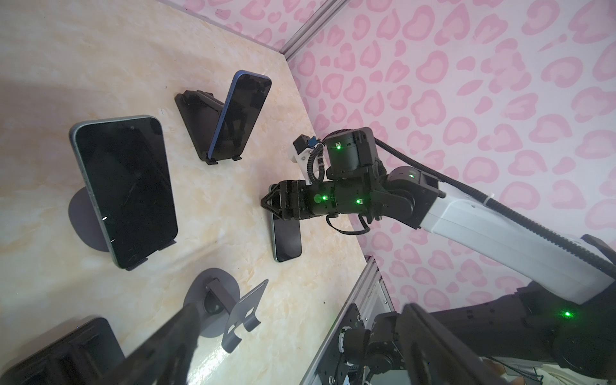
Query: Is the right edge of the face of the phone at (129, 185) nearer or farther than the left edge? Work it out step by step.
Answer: Normal (right, down, forward): [0.90, 0.31, -0.32]
Result: farther
